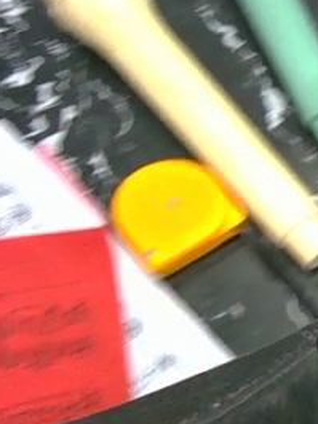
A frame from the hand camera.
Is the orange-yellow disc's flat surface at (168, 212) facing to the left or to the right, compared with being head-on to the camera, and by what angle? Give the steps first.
Normal (right, down, forward): (-0.25, -0.28, -0.93)
Result: 15 deg to the left.
